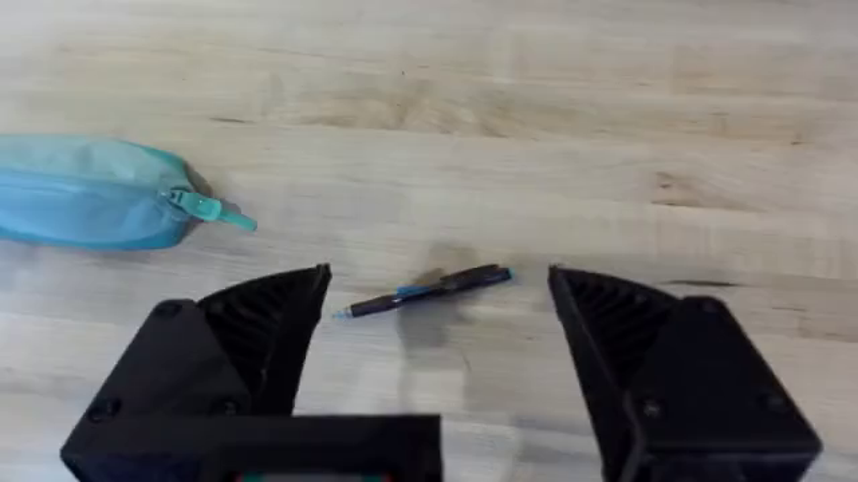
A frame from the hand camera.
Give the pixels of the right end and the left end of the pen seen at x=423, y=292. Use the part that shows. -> x=510, y=268 and x=334, y=317
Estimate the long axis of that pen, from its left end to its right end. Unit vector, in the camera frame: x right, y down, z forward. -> x=0.96, y=-0.27, z=-0.06
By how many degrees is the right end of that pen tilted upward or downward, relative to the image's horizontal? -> Up by 15°
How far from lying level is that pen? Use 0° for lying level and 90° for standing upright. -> 0°
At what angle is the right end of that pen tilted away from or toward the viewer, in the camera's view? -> Toward by 6°
